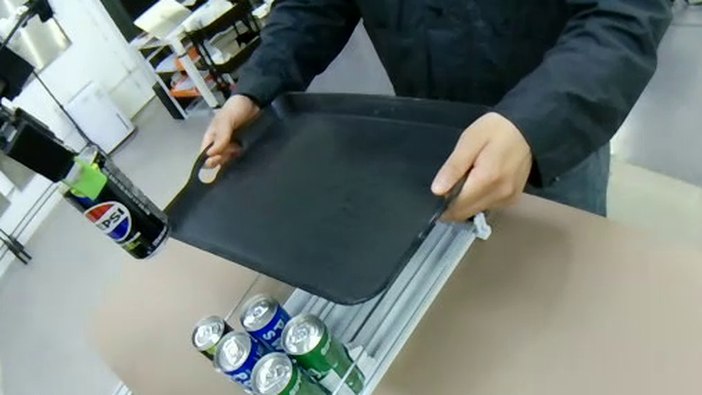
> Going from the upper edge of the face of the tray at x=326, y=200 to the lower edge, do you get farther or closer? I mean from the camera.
closer
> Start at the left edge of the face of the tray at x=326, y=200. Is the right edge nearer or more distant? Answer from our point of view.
nearer
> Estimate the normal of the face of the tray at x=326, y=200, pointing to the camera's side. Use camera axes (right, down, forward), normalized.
[-0.38, -0.72, -0.59]
